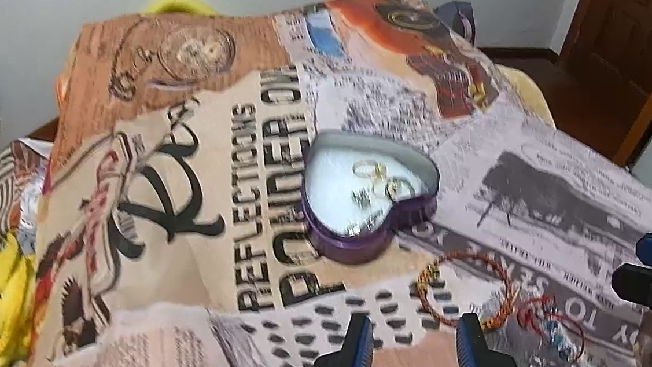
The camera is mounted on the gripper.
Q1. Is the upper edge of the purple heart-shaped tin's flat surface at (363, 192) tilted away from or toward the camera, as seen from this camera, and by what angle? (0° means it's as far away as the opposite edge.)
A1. Away by 48°.

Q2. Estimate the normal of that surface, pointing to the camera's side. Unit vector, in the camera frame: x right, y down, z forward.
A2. [-0.03, -0.76, -0.64]

